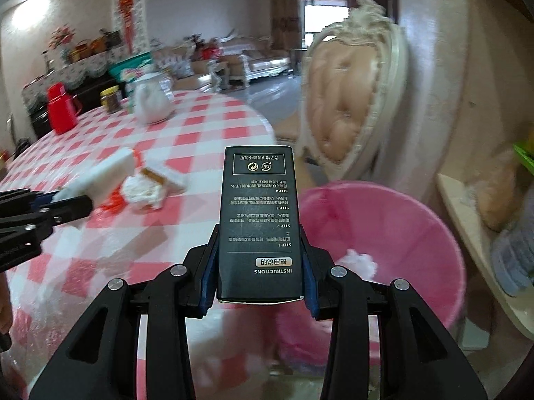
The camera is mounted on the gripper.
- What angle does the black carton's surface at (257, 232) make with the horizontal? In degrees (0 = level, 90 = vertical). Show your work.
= Normal (right, down, forward): x=0.06, y=-0.41, z=-0.91
Up: x=-0.01, y=-0.73, z=-0.68
Result: 23°
